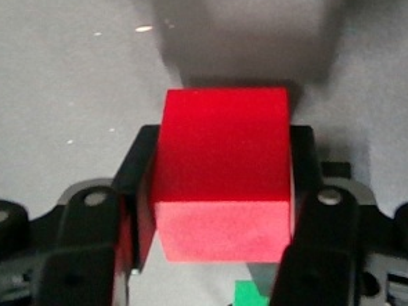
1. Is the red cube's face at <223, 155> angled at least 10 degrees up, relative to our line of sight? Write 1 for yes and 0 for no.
1
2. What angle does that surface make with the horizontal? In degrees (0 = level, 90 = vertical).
88 degrees
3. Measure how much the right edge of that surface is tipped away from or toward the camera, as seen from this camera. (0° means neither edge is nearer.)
Toward by 2 degrees
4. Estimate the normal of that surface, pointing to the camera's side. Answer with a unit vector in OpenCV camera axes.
(-0.06, -0.53, -0.84)
